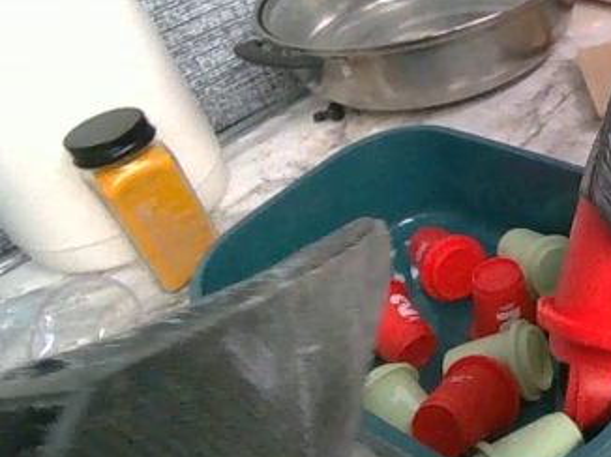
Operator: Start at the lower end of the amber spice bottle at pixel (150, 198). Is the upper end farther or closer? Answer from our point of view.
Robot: closer
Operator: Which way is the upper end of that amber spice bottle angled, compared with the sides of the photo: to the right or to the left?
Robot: left
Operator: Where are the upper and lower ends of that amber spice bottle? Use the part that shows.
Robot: (96, 116) and (202, 275)
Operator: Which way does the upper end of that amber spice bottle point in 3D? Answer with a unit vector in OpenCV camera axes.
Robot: (-0.40, -0.77, -0.50)
